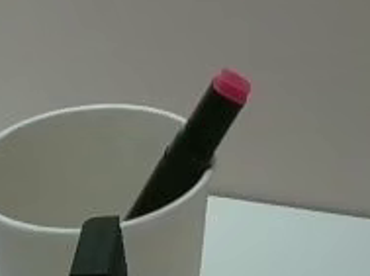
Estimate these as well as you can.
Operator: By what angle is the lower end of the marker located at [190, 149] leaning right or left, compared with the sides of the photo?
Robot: left by 35 deg
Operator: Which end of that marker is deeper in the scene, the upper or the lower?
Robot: lower
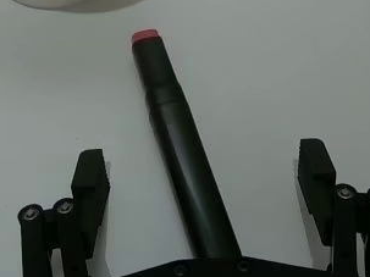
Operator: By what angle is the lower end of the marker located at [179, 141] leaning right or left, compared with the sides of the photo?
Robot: right by 19 deg
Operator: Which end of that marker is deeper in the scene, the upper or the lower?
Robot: upper
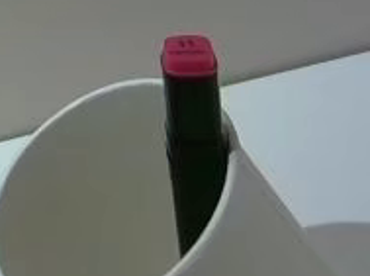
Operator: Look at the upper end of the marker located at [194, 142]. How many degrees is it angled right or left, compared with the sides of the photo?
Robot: 0 deg
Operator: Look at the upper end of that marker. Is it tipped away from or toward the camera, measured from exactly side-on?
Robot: toward
